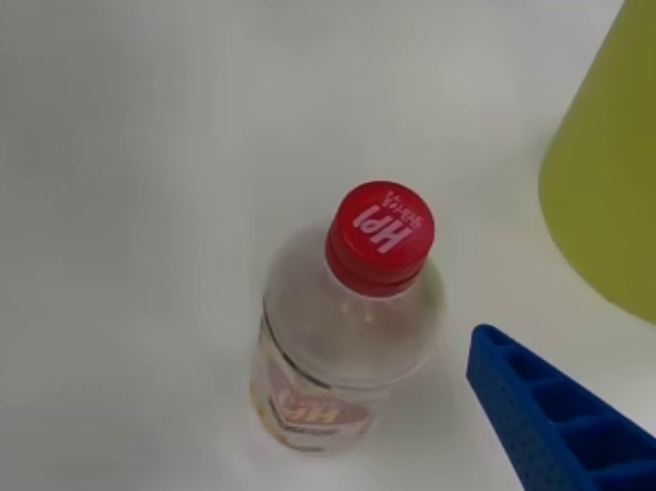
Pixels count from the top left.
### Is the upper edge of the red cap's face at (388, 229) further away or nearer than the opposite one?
further away

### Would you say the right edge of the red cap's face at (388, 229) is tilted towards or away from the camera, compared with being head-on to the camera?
away from the camera

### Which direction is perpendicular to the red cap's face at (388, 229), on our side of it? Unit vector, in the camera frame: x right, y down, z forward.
(0.15, -0.39, -0.91)

